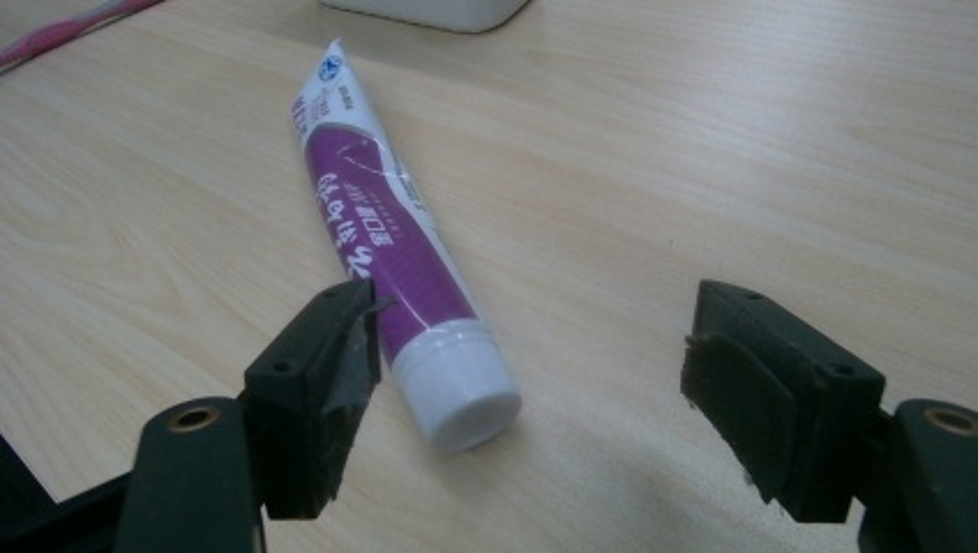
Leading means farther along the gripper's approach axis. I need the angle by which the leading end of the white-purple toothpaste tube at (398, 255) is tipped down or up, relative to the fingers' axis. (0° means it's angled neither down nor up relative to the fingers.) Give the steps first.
Ends: upper (306, 52); lower (483, 441)
Axis, lower to upper (right, down, forward): (-0.41, -0.68, 0.61)
Fingers: (-0.01, -0.31, 0.95)
Result: up by 30°
